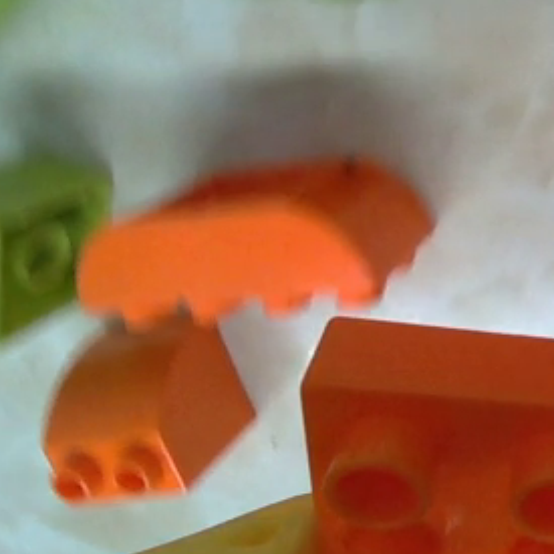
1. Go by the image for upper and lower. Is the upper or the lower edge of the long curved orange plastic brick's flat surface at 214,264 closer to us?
the upper edge
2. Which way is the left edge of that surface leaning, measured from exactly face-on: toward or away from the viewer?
away from the viewer
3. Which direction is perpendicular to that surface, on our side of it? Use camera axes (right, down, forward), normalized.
[-0.48, 0.42, -0.77]
